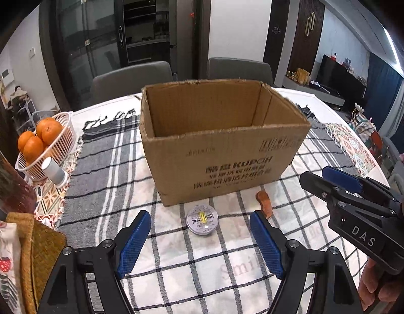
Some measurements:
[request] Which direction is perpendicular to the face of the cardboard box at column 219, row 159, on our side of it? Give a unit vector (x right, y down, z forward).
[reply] (0.24, 0.73, -0.64)
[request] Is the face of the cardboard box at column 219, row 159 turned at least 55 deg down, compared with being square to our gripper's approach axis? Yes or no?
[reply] no
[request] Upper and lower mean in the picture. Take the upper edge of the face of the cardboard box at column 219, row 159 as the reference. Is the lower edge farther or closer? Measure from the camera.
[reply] farther
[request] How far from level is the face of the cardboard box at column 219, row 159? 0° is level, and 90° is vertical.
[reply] 90 deg
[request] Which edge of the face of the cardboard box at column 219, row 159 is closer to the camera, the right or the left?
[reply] the left edge
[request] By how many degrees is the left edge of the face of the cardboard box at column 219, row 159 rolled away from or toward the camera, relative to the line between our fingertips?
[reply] 14 deg toward the camera
